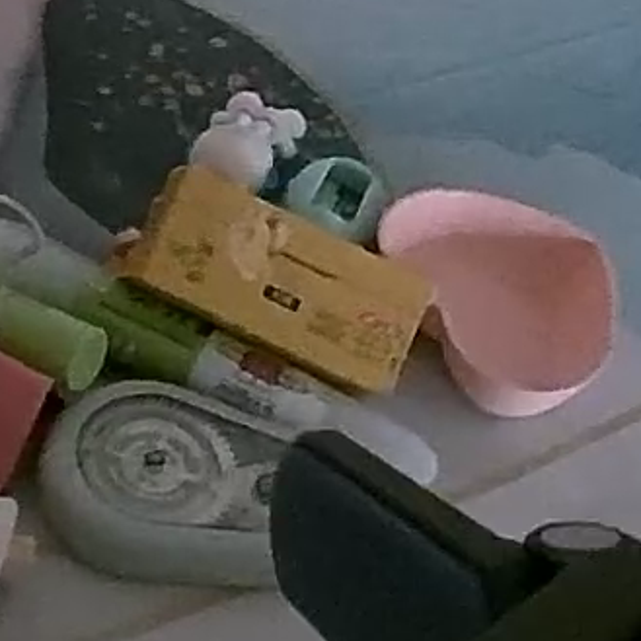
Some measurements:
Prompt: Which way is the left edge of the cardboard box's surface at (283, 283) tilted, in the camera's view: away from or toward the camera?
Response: toward

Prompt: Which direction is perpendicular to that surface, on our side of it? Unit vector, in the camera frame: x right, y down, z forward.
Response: [0.29, -0.09, -0.95]

